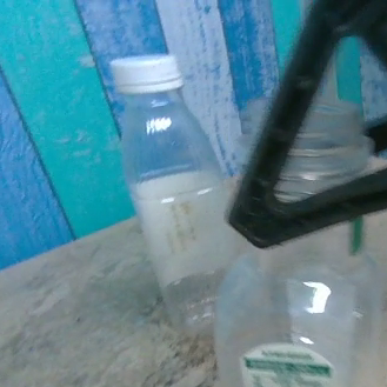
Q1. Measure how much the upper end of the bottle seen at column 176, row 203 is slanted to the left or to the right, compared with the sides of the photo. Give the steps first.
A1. Ends: upper column 148, row 55; lower column 202, row 335
Result: 11 degrees to the left

